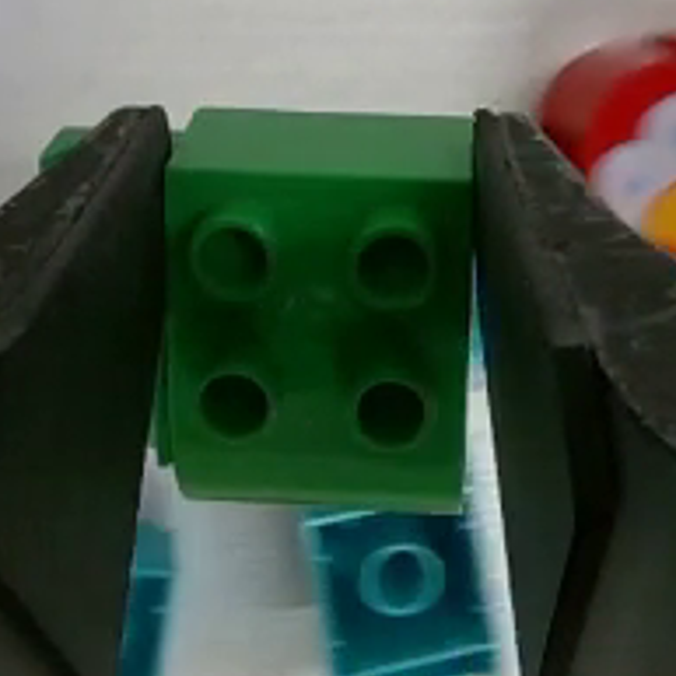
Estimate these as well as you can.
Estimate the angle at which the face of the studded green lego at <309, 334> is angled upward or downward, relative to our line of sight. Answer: 26° downward
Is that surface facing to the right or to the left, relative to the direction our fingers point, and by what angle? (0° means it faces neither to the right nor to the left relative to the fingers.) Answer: 2° to the left
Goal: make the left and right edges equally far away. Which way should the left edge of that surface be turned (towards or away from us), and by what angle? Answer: Turn it 5° towards us
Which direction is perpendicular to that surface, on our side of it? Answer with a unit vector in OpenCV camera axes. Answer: x=-0.05, y=0.45, z=-0.89
